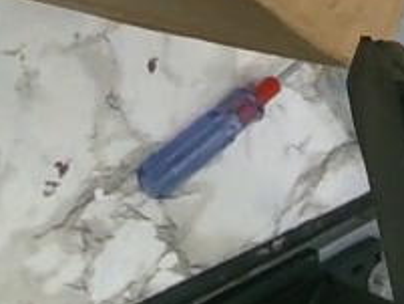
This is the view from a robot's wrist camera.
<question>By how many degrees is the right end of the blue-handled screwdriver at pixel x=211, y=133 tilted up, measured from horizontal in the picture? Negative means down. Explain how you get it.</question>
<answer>Ends: right x=279, y=78; left x=142, y=190
Result: 39</answer>
